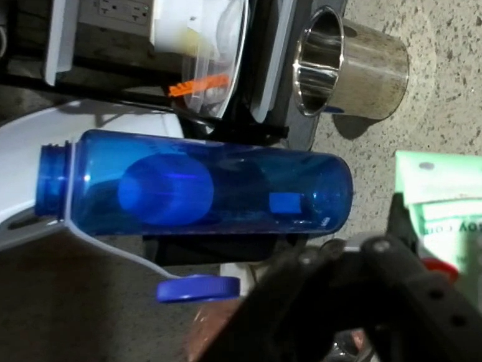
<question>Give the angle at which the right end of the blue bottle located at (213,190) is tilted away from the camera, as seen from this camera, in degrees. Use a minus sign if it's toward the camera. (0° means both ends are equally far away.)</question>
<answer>11</answer>
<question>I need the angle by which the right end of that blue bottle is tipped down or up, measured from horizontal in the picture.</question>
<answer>3° down</answer>
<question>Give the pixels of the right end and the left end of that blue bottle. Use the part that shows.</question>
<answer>(352,197) and (37,182)</answer>
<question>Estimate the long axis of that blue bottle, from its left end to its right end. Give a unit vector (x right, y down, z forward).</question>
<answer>x=0.97, y=0.07, z=0.22</answer>
